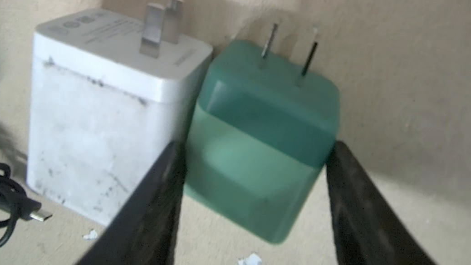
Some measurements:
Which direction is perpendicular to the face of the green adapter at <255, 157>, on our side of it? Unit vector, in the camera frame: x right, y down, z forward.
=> [-0.23, 0.51, -0.83]
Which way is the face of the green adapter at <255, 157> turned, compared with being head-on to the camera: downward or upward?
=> downward
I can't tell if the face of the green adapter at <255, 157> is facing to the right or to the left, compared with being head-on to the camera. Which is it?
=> to the left
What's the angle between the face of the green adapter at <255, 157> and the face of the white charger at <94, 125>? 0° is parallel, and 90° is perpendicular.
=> 4°
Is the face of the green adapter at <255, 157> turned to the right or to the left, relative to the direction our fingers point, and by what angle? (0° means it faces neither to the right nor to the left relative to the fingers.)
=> 11° to the left
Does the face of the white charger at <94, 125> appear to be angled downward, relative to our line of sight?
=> yes
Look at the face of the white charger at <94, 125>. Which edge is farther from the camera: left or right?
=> the left edge
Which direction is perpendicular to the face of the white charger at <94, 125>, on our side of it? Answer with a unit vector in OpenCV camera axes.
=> [-0.29, 0.53, -0.79]
